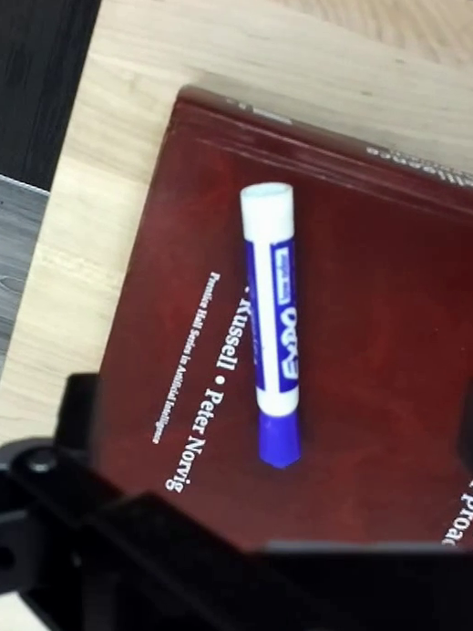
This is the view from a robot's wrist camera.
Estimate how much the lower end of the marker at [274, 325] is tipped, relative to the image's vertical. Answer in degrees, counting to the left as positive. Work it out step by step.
Ends: lower [281, 467]; upper [267, 182]
Result: -3
